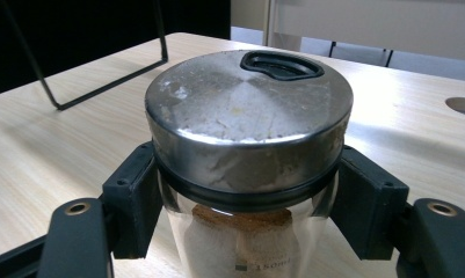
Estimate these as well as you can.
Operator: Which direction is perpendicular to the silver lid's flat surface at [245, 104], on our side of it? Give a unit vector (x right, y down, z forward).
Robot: x=0.00, y=-0.75, z=-0.66
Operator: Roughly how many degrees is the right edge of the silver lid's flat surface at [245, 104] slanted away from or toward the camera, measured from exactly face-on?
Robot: 3° away from the camera
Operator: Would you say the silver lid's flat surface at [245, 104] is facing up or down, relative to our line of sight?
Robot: up
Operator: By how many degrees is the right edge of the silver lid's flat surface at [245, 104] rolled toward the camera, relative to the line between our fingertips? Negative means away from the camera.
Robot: 3
